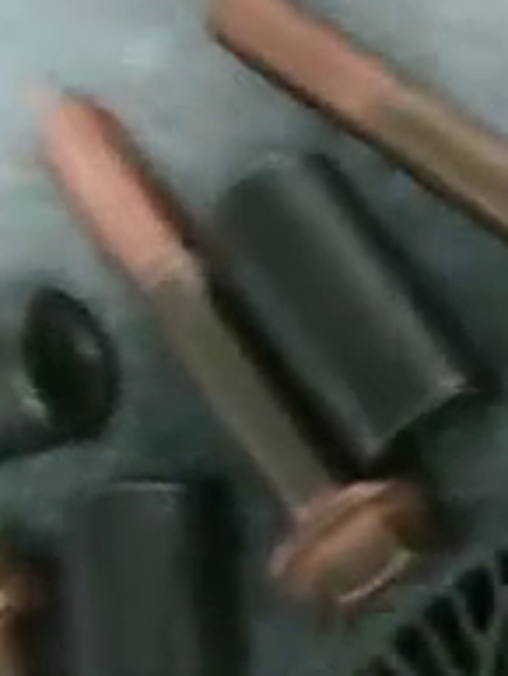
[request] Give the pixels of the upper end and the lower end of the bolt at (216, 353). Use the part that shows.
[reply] (47, 97) and (375, 595)
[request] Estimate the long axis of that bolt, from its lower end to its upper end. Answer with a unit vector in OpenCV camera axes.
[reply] [-0.46, -0.72, 0.51]
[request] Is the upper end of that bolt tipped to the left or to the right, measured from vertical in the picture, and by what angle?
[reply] 33 degrees left
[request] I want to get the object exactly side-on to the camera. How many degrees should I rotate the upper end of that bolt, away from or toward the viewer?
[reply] turn it 32 degrees toward the viewer
